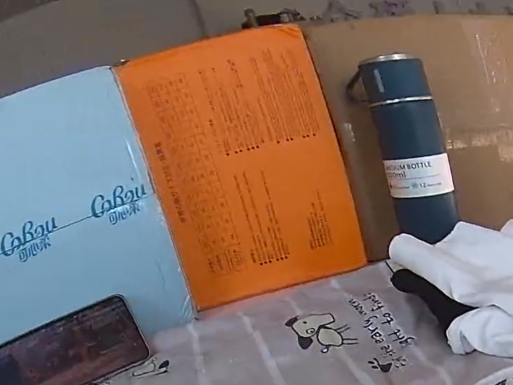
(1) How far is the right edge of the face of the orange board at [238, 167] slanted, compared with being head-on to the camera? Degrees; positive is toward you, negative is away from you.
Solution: -4
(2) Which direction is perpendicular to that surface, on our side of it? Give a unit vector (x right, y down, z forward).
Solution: x=0.10, y=0.02, z=-0.99
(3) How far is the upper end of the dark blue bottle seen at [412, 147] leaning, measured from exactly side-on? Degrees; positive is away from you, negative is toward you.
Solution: -3
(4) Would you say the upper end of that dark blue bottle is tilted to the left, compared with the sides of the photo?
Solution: Yes
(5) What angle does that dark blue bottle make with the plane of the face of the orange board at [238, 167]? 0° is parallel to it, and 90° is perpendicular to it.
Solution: 3°
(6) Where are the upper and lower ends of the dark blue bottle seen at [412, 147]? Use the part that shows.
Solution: [388, 54] and [430, 242]
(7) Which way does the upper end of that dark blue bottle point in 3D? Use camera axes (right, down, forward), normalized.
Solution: x=-0.25, y=-0.96, z=-0.09
